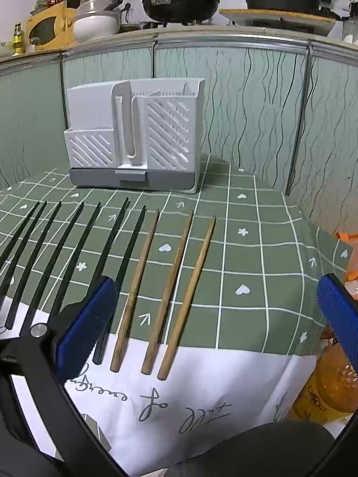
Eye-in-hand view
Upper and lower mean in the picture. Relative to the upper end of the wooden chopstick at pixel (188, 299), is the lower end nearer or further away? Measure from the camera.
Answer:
Nearer
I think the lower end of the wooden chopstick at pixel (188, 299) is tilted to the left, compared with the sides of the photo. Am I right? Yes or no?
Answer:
Yes
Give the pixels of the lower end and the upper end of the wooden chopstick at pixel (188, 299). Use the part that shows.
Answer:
(161, 380) and (215, 216)
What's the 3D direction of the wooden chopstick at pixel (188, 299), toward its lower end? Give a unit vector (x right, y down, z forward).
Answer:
(-0.30, 0.64, -0.71)
